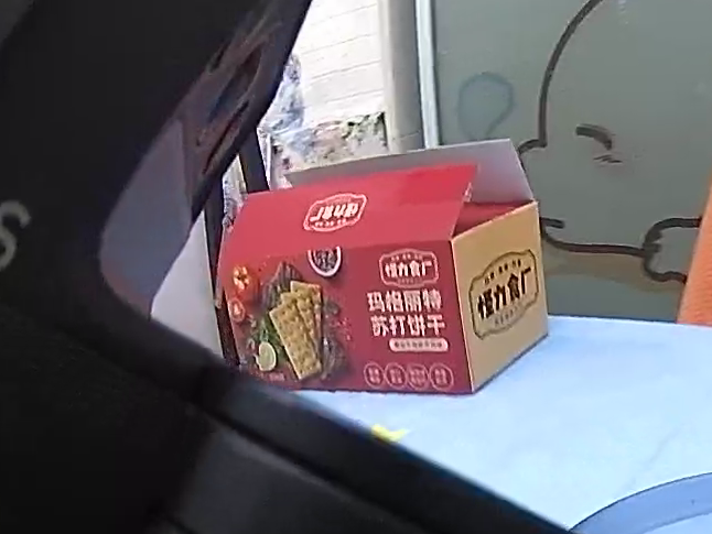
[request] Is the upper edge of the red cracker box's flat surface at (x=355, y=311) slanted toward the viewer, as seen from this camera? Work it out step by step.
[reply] Normal (right, down, forward): (-0.61, 0.24, -0.75)
Result: Yes
